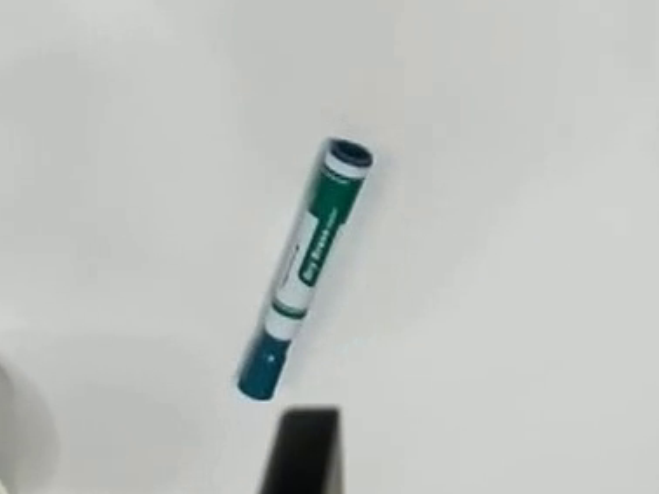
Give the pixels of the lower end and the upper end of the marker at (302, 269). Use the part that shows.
(249, 397) and (354, 142)
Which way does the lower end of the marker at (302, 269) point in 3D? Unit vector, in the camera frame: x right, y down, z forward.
x=-0.34, y=0.81, z=0.47
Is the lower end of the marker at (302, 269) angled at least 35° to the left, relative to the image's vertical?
No.
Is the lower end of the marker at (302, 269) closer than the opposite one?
No.
